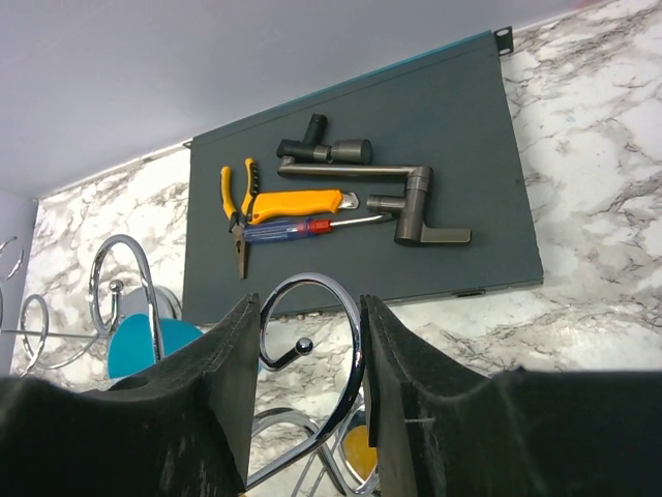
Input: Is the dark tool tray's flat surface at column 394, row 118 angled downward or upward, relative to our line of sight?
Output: Up
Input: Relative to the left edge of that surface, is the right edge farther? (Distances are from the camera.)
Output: Nope
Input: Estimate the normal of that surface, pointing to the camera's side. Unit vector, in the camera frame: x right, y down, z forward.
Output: x=-0.43, y=-0.24, z=-0.87
